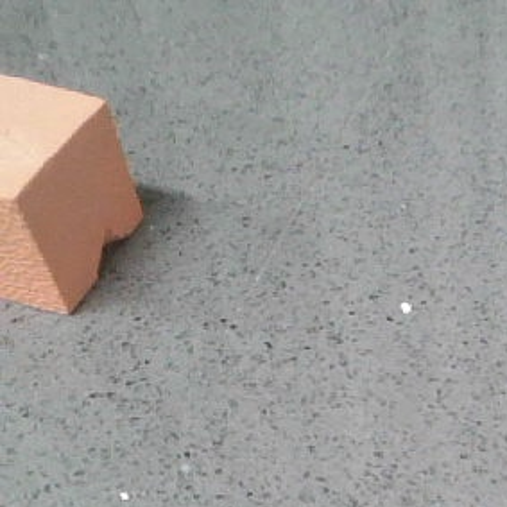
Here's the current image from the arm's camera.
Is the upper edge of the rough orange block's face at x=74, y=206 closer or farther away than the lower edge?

closer

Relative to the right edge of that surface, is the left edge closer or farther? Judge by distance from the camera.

closer

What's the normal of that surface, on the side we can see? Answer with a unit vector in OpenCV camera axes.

(0.92, 0.22, -0.34)

